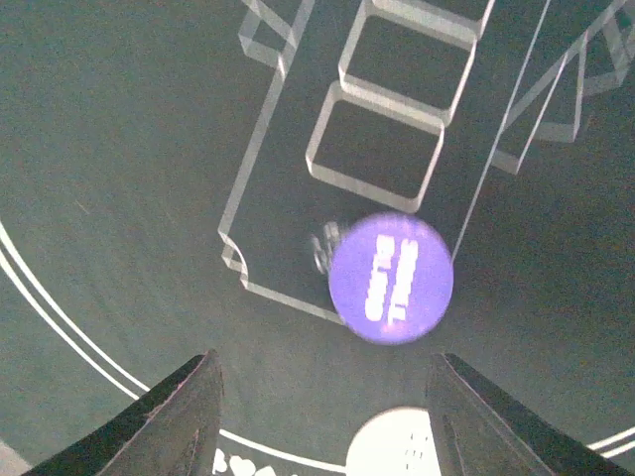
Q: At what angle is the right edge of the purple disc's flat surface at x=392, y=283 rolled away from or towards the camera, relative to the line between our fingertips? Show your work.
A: Normal (right, down, forward): [-0.01, 0.01, -1.00]
Line between the fingertips: [1.00, -0.01, -0.01]
Result: 0°
